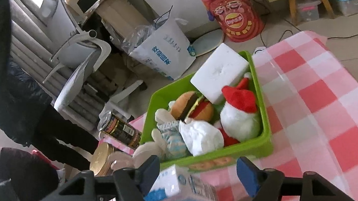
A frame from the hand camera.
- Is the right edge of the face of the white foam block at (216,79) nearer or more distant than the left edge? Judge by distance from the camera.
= nearer
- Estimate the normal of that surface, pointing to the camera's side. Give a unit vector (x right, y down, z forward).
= (-0.54, -0.17, -0.83)
